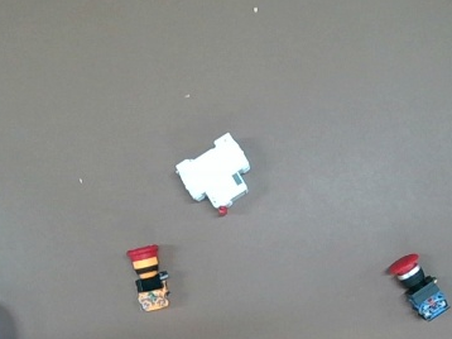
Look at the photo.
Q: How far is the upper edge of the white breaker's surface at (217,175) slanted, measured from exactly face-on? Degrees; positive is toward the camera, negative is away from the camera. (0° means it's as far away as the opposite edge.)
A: -8
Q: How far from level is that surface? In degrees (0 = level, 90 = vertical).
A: 0°
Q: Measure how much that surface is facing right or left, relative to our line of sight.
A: 6° left
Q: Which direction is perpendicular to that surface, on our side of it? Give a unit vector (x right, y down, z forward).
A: [-0.09, -0.15, -0.98]
